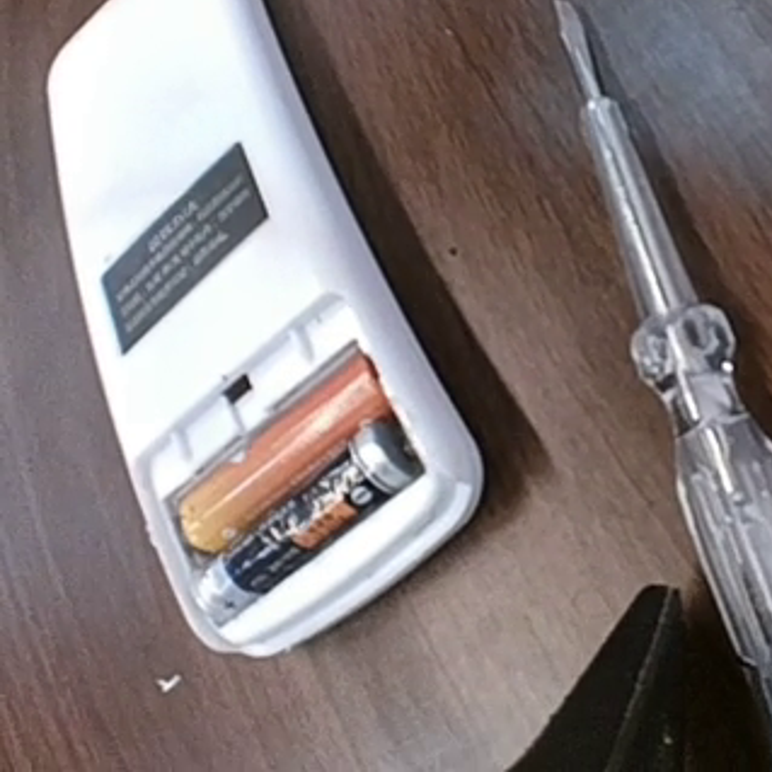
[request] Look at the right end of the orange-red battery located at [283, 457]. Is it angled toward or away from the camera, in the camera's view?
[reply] toward
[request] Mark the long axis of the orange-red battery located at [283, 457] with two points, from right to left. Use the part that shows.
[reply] [379, 373] and [187, 543]
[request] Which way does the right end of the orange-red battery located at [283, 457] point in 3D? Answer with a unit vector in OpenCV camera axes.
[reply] [0.73, -0.61, -0.33]
